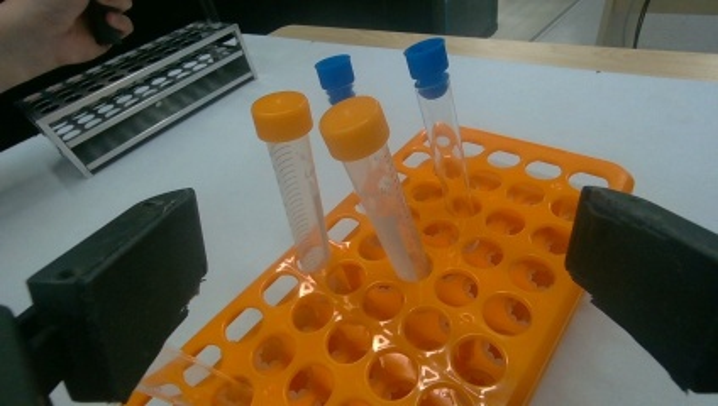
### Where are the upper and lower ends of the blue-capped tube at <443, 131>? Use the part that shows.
<421, 41> and <464, 216>

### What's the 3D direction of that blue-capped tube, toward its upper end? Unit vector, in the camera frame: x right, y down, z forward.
x=-0.34, y=-0.73, z=-0.60

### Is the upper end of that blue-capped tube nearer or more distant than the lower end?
Nearer.

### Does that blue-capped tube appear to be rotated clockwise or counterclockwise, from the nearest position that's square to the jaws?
Counterclockwise.

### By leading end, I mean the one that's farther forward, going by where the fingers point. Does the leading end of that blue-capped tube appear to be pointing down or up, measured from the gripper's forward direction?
Down.

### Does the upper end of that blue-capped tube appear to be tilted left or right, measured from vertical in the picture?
Left.

